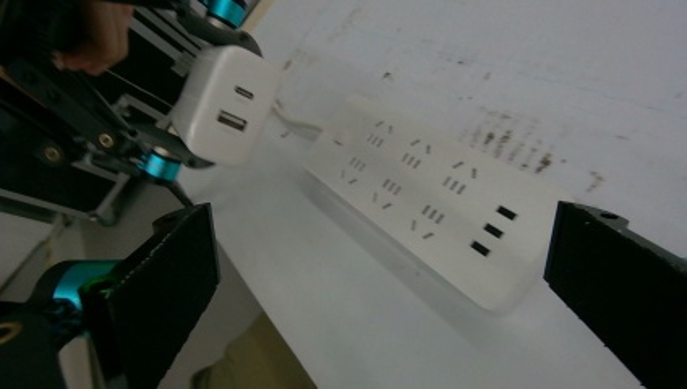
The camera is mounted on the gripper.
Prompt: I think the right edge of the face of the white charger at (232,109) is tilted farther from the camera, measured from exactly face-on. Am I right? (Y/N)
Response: Y

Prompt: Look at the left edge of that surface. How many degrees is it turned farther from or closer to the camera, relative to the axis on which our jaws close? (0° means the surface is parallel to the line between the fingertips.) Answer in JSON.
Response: {"direction": "closer", "degrees": 27}

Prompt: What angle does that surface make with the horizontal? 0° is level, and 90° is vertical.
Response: 72°

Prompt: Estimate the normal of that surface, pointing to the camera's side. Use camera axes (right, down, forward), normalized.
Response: (0.46, 0.25, -0.85)

